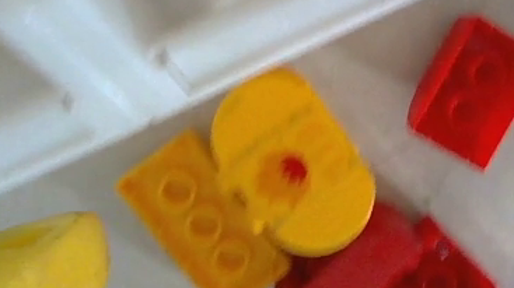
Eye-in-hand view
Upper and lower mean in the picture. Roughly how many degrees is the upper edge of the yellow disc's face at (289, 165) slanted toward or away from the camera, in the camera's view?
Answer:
17 deg toward
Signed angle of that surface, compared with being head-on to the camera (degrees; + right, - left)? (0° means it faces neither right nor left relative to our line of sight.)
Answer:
-1
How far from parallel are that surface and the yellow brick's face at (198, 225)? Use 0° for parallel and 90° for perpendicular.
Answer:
4 deg
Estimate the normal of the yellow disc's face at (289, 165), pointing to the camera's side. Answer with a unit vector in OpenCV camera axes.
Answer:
x=-0.07, y=0.25, z=-0.97
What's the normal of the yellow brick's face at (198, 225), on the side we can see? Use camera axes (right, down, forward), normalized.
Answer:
x=-0.14, y=0.24, z=-0.96
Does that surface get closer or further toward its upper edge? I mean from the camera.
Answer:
Closer
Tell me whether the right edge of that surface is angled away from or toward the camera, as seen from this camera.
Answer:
Toward
